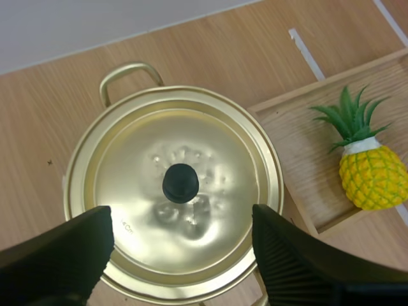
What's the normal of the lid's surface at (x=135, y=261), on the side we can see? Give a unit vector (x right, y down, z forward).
(0.10, -0.26, -0.96)
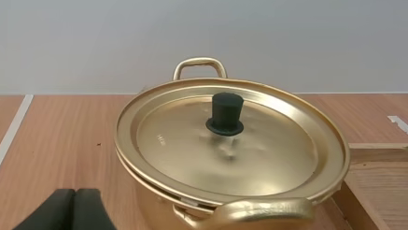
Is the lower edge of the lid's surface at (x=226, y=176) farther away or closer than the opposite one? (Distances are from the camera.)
closer
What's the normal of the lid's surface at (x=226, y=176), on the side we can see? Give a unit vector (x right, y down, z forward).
(0.06, -0.86, -0.50)
